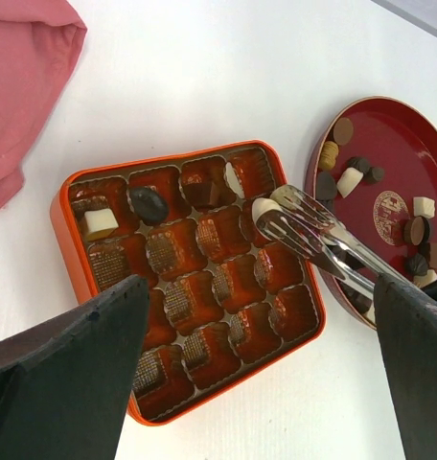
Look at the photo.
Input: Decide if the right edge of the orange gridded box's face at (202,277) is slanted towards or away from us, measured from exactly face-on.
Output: Away from us
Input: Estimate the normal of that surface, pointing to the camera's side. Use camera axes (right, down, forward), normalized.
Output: [0.37, -0.16, -0.92]
